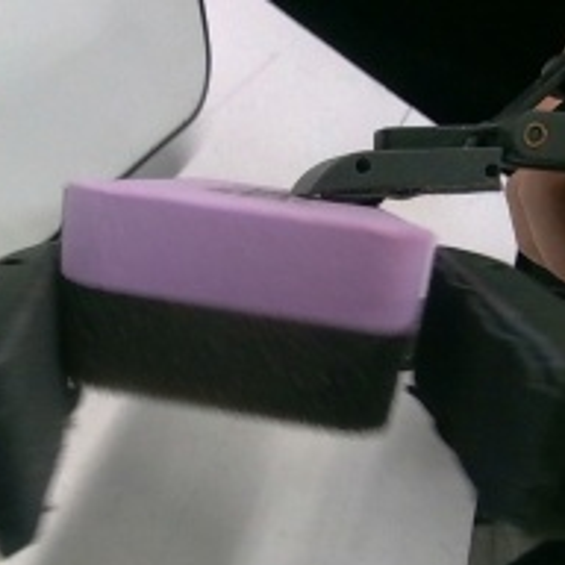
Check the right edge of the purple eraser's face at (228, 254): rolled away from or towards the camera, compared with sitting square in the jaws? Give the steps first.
Normal (right, down, forward): (-0.10, 0.05, -0.99)
Line between the fingertips: (0.99, 0.01, 0.12)
Result: Towards.

